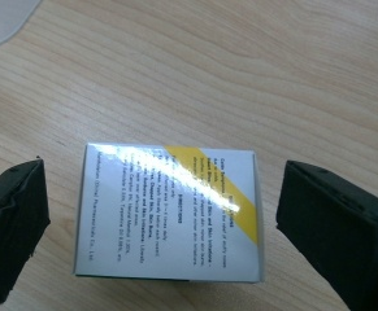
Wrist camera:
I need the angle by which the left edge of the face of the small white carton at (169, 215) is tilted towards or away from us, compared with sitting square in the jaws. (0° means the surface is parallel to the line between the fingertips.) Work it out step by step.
Normal (right, down, forward): [0.21, -0.24, -0.95]
Line between the fingertips: [0.98, 0.01, 0.19]
Result: 2° towards us
